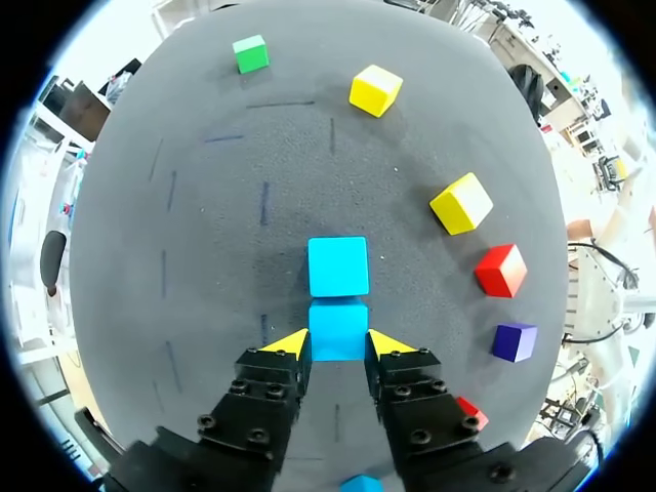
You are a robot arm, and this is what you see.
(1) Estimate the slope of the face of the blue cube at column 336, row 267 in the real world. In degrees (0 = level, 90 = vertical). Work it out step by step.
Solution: Normal (right, down, forward): [0.05, -0.14, -0.99]
Up: [0.06, -0.13, -0.99]
Result: 1 degree
